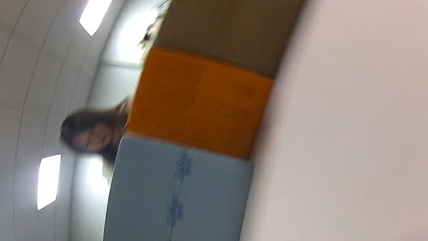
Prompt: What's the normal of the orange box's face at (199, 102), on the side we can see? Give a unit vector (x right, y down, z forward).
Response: [0.08, 0.04, -1.00]

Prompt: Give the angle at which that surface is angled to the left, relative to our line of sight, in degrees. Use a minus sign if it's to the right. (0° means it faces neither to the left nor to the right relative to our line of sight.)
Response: -1

